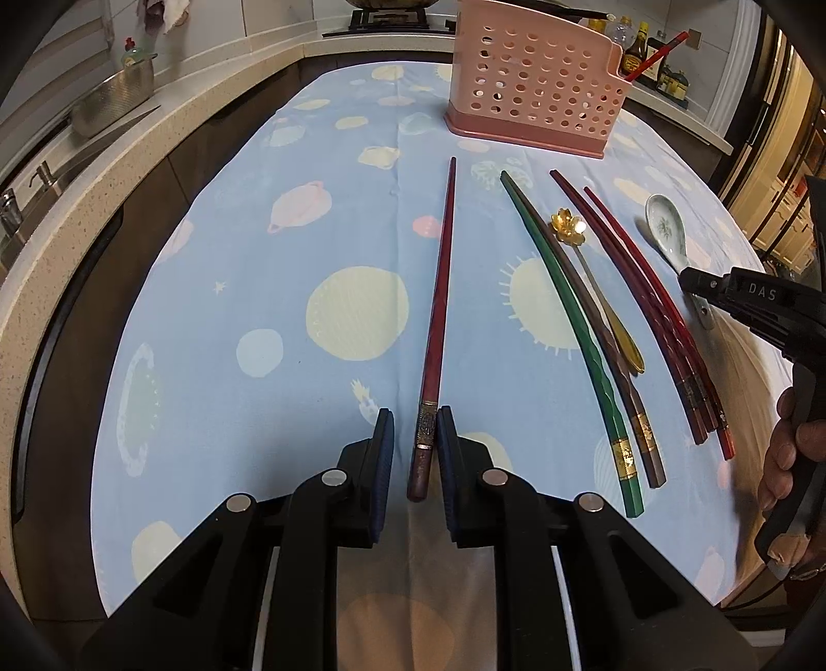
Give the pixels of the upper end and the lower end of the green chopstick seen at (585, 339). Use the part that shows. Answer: (499, 172) and (635, 517)
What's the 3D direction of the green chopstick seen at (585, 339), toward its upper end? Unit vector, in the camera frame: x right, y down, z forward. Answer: (-0.13, -0.86, 0.50)
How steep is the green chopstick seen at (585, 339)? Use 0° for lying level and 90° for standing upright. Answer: 1 degree
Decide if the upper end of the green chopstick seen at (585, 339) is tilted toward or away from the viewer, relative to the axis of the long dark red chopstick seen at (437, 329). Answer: toward the viewer
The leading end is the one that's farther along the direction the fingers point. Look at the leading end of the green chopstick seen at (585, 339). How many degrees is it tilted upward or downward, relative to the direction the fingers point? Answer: 44 degrees upward
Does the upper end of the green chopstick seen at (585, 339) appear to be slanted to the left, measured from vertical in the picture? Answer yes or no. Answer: yes
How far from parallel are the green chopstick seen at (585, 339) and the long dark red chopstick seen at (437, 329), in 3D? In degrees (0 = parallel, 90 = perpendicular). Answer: 15 degrees
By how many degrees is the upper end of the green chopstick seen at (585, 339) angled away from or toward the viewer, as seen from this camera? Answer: 29 degrees away from the viewer
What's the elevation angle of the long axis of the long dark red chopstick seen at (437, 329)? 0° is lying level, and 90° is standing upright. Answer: 0 degrees
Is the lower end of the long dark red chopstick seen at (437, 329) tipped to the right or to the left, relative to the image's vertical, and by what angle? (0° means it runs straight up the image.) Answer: 6 degrees to the left
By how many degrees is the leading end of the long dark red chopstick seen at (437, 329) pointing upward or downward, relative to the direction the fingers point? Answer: 44 degrees upward
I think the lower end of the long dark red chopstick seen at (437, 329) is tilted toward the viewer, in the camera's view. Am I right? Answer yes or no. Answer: yes
